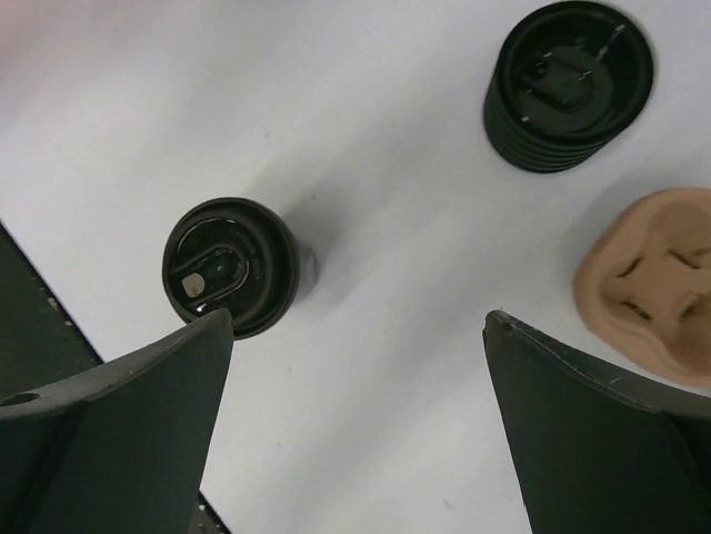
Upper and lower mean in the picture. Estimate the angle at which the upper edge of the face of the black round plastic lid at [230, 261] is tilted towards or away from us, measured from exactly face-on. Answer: 1° towards us.
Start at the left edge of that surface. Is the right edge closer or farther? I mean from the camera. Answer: Closer.
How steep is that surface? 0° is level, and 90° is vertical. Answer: 3°.
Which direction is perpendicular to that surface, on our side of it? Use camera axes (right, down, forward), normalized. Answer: [-0.21, 0.02, -0.98]
